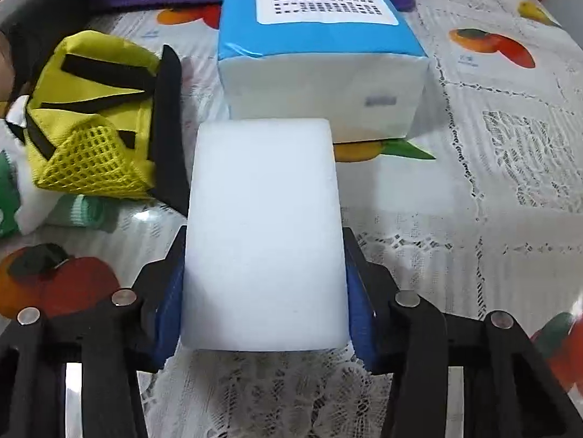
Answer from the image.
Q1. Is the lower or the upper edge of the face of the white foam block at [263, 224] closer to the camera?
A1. Lower.

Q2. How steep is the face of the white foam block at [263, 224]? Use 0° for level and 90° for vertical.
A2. 6 degrees.

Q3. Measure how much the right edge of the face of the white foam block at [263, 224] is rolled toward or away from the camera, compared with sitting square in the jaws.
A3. 5 degrees toward.

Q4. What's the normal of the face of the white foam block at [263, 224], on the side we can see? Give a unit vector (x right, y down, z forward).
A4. [-0.02, -0.37, -0.93]

